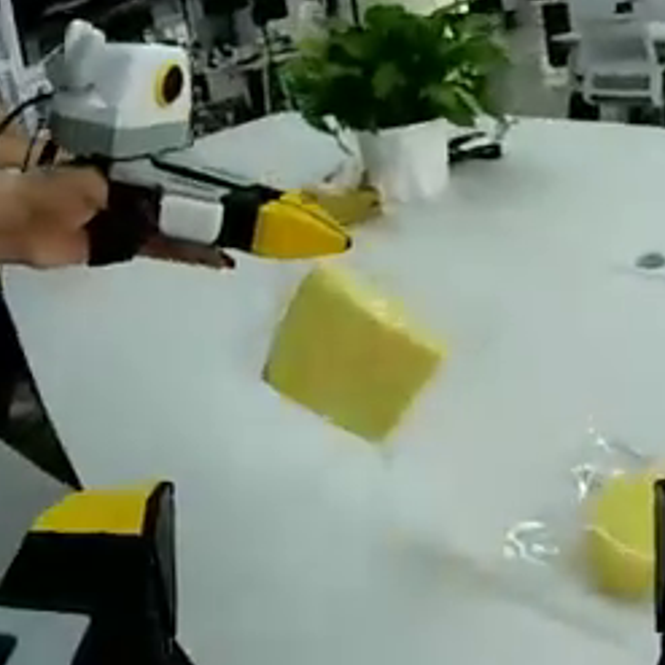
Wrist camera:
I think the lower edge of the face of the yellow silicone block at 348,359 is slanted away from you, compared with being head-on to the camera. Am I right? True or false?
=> True
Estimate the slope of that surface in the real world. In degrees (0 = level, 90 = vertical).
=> 71 deg
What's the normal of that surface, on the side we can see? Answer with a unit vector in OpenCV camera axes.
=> (-0.26, 0.26, -0.93)
